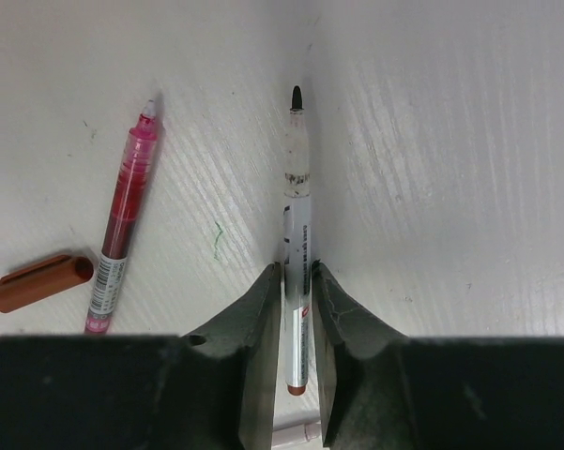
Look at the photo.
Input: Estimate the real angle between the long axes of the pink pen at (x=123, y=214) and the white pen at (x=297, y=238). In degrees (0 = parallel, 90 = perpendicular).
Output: 22 deg.
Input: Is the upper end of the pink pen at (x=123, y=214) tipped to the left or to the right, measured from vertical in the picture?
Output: Right.
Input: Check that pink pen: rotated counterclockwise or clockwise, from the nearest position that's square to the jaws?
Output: CW.
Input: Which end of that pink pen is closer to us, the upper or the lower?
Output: Upper.
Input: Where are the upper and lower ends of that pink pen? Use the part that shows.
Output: (x=151, y=100) and (x=95, y=334)
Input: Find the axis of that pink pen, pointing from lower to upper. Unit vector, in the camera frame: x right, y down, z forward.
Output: [0.37, -0.84, -0.39]
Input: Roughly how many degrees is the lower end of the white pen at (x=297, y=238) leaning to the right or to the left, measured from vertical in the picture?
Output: 1 deg left.
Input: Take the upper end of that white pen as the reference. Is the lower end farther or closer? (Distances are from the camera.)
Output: Farther.
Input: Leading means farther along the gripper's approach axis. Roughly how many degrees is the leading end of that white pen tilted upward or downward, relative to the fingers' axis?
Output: 62 deg up.
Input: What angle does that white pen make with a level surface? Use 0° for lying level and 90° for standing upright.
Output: 3 deg.
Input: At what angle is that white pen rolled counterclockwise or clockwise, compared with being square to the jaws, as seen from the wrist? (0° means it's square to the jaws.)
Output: 1 deg CW.
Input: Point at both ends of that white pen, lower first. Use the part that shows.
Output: (x=295, y=395) and (x=298, y=86)
